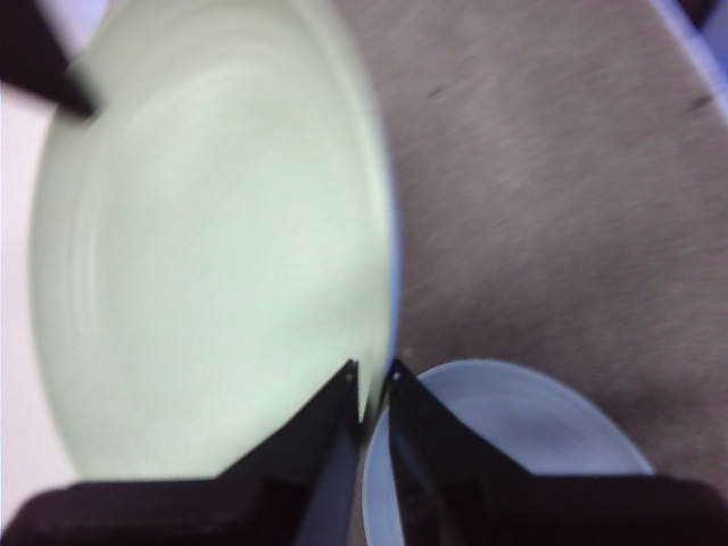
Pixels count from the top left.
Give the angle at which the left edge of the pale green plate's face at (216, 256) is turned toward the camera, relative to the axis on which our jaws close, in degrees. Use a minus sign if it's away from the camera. -25
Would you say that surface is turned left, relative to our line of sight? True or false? true
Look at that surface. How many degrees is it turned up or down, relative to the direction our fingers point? 20 deg up
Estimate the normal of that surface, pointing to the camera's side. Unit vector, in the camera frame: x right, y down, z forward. (-0.44, 0.01, -0.90)
